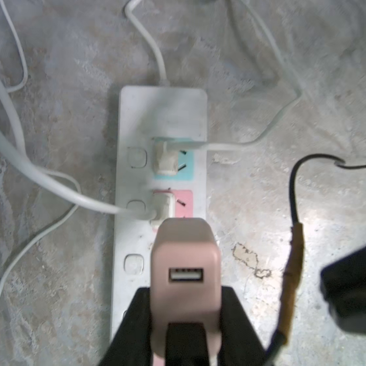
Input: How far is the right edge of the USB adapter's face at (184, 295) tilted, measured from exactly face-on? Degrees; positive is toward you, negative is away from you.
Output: -1
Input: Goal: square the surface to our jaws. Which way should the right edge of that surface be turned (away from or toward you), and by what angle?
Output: Turn it 1° toward me
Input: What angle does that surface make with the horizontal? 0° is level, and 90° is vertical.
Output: 4°
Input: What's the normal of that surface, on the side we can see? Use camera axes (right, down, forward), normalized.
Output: (0.00, 0.06, -1.00)
